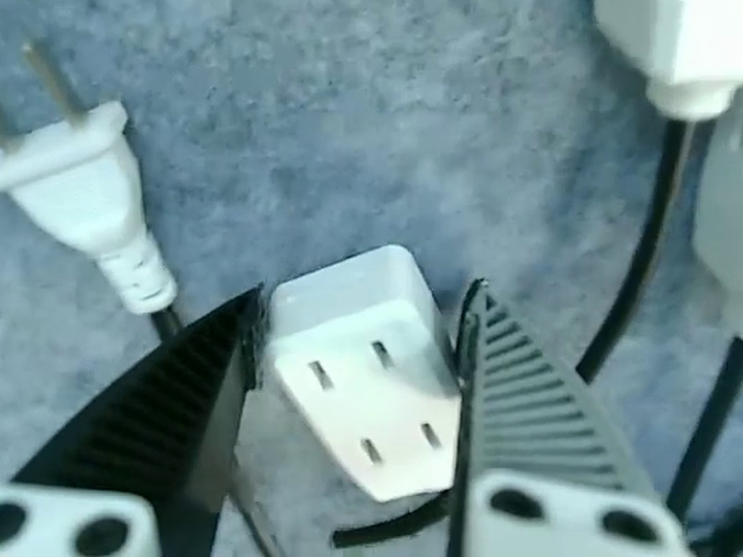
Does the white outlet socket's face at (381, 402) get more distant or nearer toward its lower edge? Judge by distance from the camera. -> More distant.
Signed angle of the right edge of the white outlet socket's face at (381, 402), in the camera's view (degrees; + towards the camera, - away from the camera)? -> -6
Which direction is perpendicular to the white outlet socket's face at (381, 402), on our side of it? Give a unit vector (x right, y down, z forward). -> (0.07, 0.62, -0.78)
